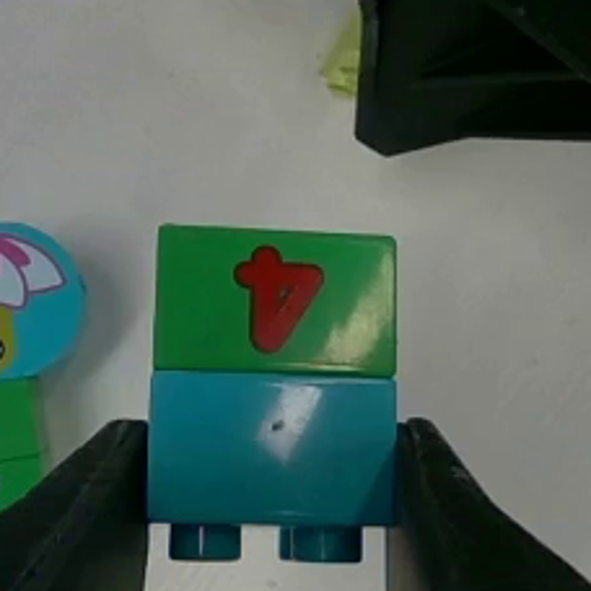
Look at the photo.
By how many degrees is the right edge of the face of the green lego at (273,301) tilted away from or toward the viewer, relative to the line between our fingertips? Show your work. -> Normal (right, down, forward): (0.12, -0.26, -0.96)
Line between the fingertips: (1.00, 0.00, 0.00)
Result: 7 deg away from the viewer.
